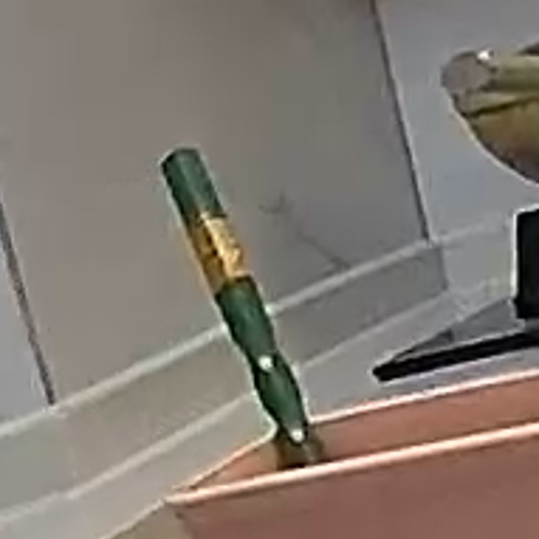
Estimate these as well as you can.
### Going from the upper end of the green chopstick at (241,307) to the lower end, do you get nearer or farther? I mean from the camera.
nearer

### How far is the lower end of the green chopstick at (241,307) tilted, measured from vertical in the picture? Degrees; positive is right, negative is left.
24

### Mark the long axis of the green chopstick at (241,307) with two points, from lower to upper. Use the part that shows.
(311,465) and (174,150)

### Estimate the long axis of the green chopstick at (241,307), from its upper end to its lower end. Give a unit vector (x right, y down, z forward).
(0.38, 0.82, -0.44)

